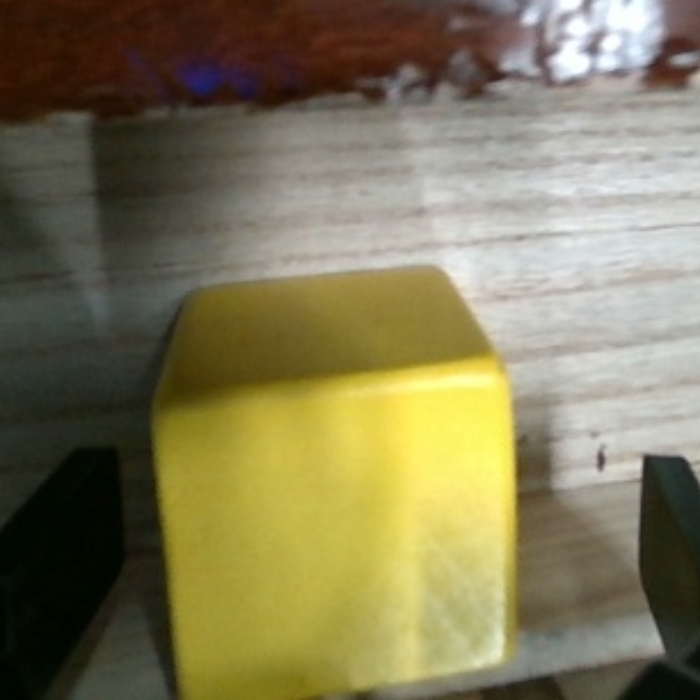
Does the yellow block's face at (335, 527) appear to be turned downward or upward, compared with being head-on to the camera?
Downward
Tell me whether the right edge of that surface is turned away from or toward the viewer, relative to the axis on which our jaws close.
Away from the viewer
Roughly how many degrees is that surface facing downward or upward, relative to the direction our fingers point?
2 degrees downward
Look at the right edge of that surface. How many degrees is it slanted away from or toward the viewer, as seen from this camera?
6 degrees away from the viewer
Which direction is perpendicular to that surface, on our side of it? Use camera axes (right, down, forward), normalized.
(0.10, 0.35, -0.93)
